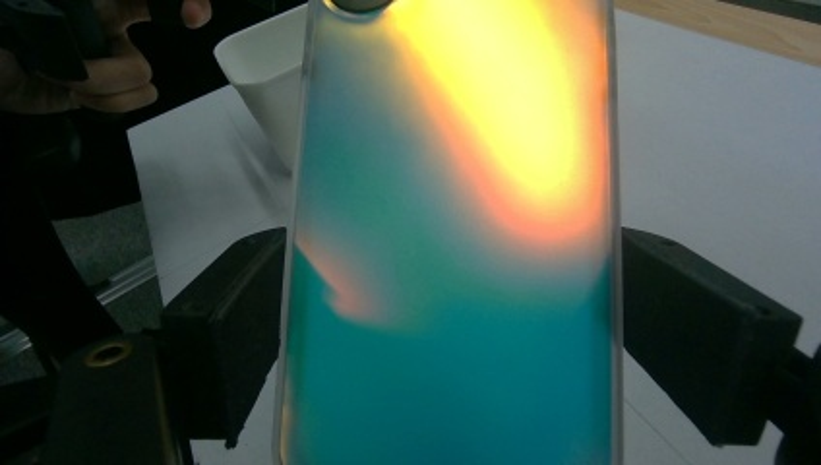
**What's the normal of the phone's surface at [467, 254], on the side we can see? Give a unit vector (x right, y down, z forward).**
[0.01, -0.08, -1.00]

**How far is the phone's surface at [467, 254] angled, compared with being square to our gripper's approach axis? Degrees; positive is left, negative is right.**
0

